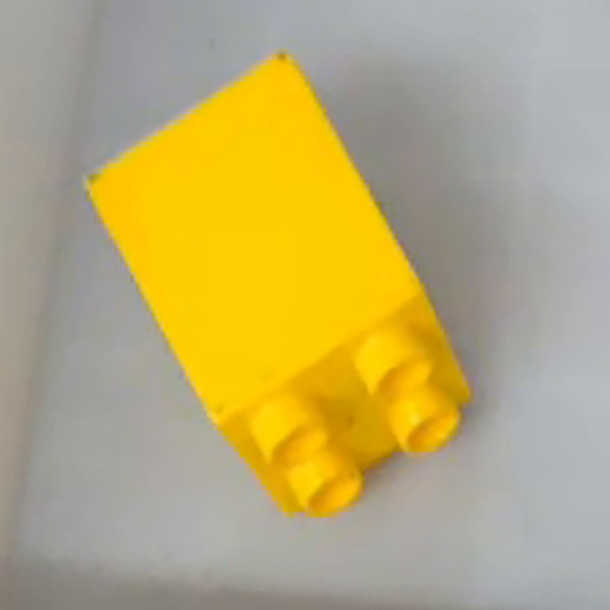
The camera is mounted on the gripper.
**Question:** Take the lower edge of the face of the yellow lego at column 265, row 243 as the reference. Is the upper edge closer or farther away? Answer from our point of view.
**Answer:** farther away

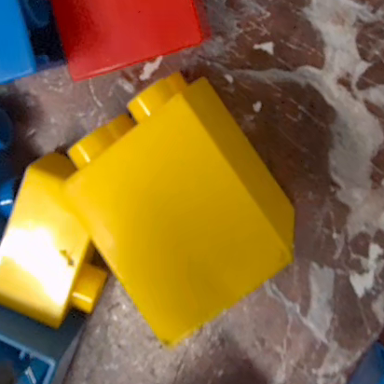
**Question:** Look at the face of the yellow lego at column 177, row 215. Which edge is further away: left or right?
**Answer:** left

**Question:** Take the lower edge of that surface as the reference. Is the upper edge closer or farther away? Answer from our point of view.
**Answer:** closer

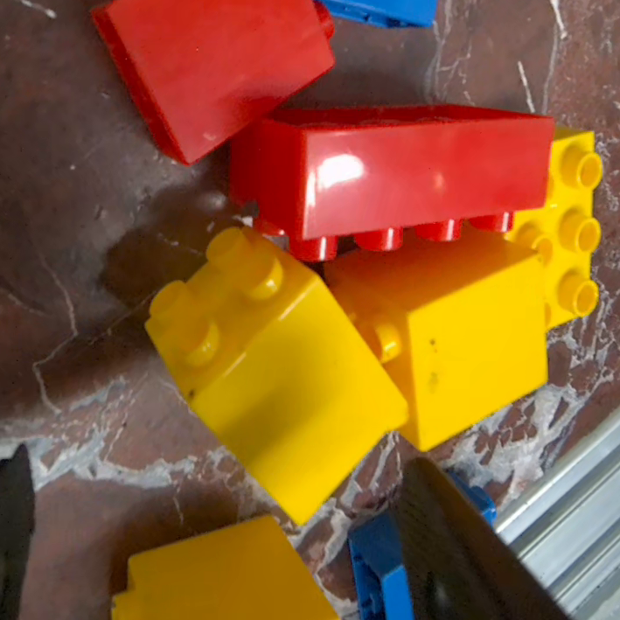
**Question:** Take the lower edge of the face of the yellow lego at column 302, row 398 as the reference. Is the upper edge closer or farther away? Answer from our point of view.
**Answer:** closer

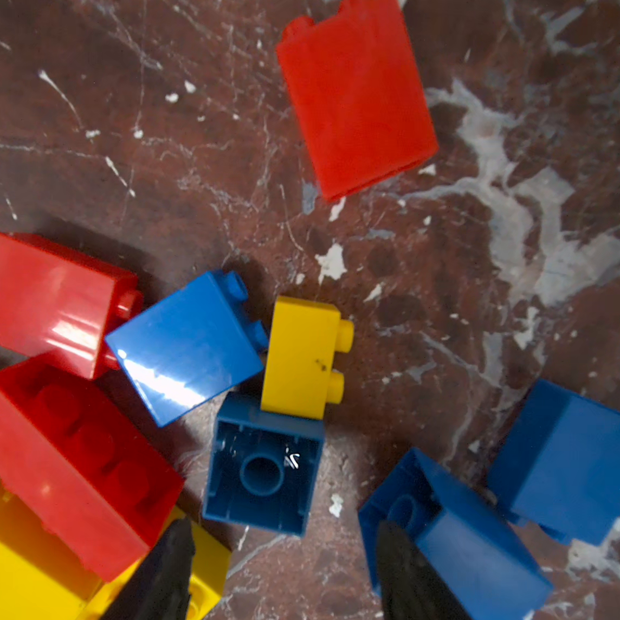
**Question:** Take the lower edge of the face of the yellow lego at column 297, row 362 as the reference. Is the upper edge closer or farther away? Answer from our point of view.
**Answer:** closer

